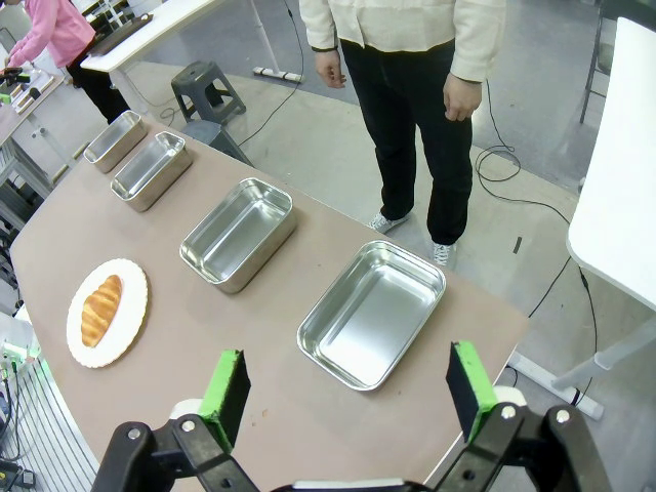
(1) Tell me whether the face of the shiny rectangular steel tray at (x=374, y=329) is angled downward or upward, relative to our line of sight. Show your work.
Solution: Normal (right, down, forward): x=-0.22, y=-0.51, z=-0.83
Result: upward
